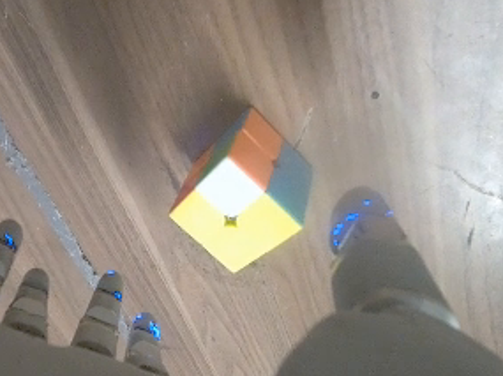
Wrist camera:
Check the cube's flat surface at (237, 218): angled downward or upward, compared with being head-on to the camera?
downward
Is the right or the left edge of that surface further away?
the left edge
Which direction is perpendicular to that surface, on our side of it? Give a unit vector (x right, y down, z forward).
(-0.20, 0.53, -0.83)
